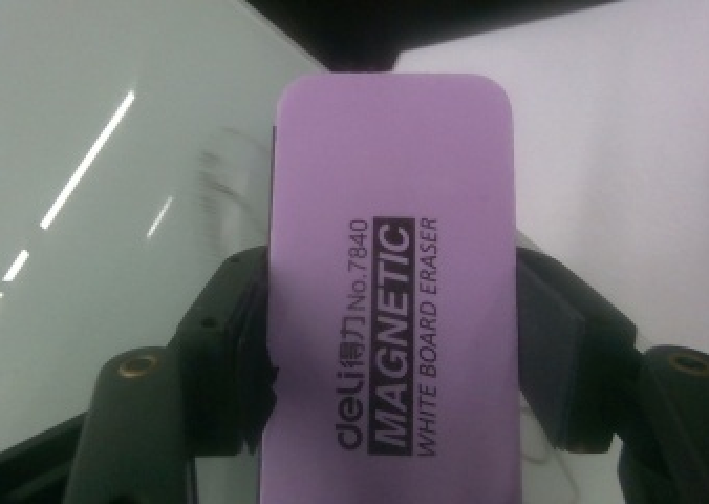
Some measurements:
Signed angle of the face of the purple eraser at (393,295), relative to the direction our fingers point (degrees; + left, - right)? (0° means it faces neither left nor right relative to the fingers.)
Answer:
2
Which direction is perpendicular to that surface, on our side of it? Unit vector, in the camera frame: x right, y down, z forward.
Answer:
x=0.00, y=-0.17, z=-0.99
